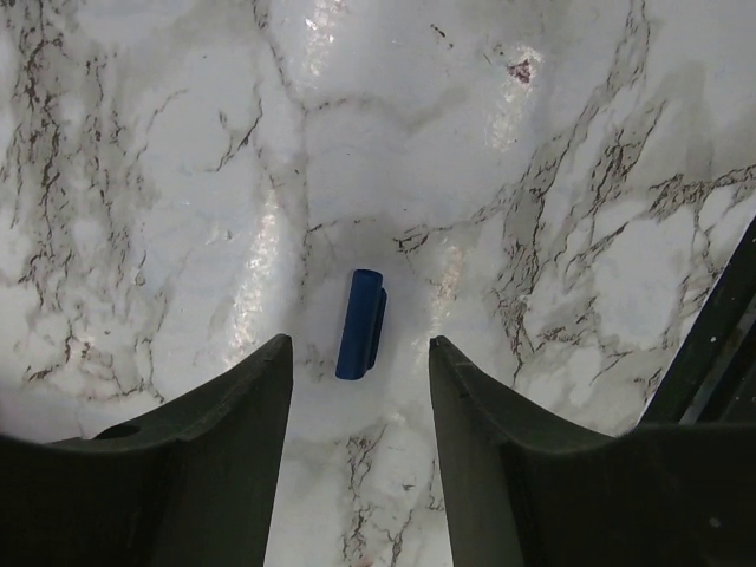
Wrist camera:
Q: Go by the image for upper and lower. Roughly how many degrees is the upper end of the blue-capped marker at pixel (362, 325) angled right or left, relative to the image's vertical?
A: 8 degrees right
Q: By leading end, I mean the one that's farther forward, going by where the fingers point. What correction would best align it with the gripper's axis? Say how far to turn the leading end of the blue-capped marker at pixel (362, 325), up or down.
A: Turn it 53 degrees down
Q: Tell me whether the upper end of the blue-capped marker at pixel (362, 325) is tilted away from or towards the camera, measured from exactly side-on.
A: Towards the camera
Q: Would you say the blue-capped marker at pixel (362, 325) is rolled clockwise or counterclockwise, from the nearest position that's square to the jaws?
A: Clockwise
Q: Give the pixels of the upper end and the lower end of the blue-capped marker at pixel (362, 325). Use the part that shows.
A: (370, 270) and (354, 380)
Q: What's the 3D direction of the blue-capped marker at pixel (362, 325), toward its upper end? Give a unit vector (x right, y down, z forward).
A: [0.14, -0.97, -0.22]
